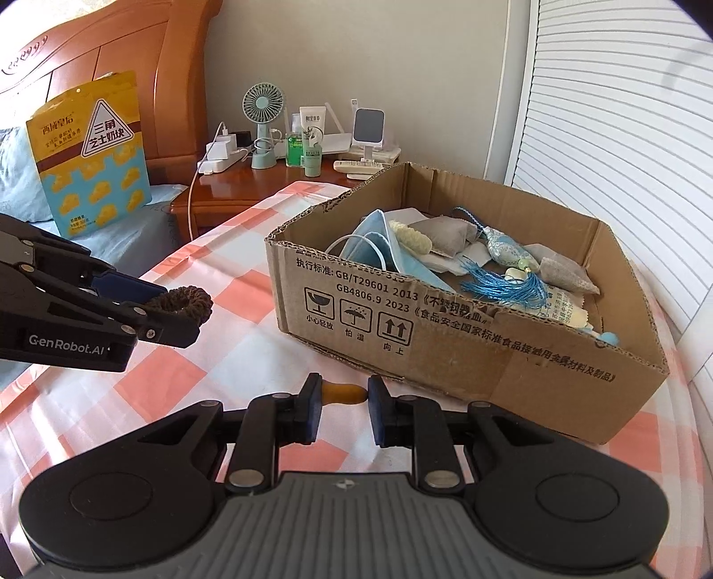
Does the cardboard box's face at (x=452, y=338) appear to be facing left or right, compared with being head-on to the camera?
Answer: left
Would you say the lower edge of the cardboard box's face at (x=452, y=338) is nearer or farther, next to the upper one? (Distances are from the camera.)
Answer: farther
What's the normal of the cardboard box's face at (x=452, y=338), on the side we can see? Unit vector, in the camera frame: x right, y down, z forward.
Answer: x=-0.43, y=0.52, z=-0.74
